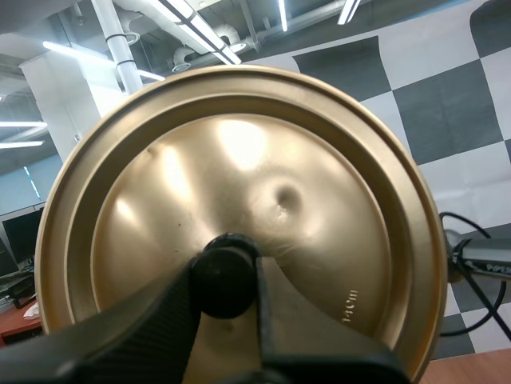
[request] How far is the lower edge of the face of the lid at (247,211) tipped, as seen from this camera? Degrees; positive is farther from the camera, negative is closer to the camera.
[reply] 0
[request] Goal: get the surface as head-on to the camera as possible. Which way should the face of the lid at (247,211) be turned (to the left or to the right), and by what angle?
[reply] Turn it 6° right.
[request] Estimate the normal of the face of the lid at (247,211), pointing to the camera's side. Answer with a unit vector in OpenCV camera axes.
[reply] x=-0.08, y=-0.07, z=-0.99
